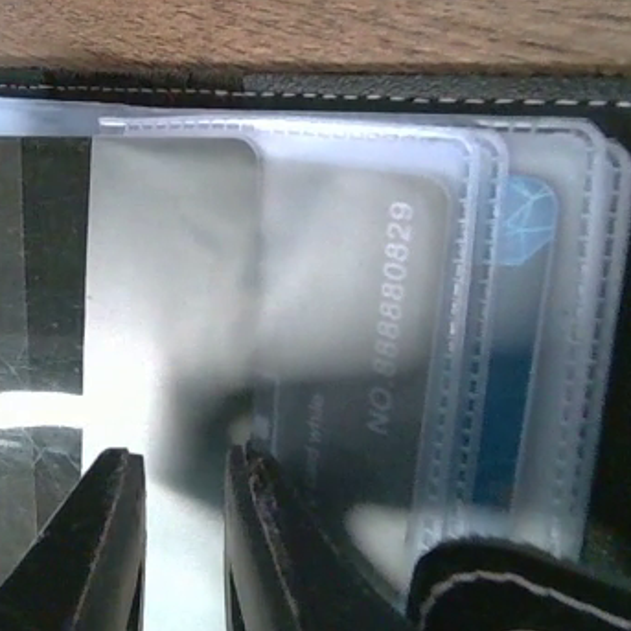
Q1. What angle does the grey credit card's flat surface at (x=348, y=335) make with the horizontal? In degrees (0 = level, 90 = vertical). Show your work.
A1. Normal (right, down, forward): [-0.54, 0.20, -0.82]
Up: [-0.53, 0.20, -0.83]
Result: 1°

